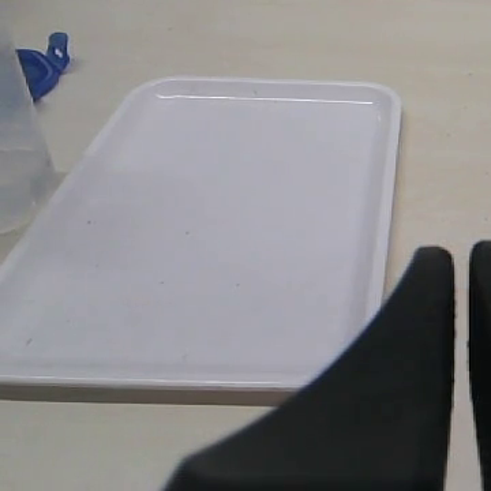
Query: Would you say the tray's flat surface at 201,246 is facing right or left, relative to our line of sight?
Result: Left
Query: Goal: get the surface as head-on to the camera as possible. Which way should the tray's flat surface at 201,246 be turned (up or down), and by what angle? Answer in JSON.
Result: {"turn": "down", "degrees": 47}
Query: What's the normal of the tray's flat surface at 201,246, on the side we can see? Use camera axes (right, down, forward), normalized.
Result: (-0.15, -0.72, -0.68)
